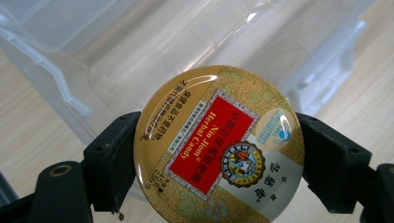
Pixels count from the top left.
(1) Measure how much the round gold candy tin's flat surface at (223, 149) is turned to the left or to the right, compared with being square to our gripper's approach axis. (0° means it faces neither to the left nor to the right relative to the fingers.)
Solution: right by 1 deg
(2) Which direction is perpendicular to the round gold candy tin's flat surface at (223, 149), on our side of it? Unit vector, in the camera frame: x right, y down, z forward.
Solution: [0.02, -0.10, -1.00]
